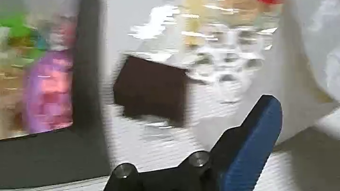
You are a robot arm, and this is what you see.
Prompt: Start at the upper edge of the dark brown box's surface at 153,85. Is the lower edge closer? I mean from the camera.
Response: Yes.

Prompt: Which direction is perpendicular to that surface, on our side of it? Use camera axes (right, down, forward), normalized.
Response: [0.01, -0.65, -0.76]

